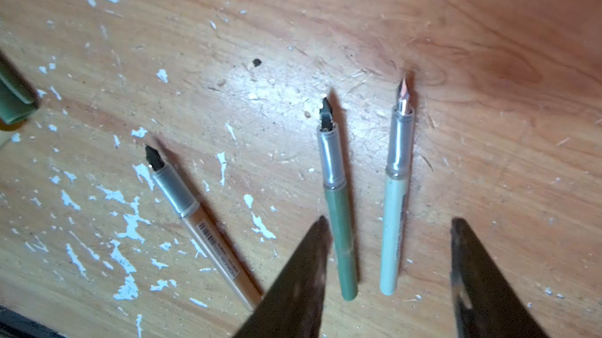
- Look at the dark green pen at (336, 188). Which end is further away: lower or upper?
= Lower.
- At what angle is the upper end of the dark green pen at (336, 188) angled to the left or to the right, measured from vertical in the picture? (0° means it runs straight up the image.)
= Left by 8 degrees.
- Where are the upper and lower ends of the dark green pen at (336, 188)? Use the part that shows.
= (323, 97) and (351, 300)
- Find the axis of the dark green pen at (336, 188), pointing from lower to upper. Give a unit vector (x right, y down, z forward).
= (-0.19, -0.79, -0.59)
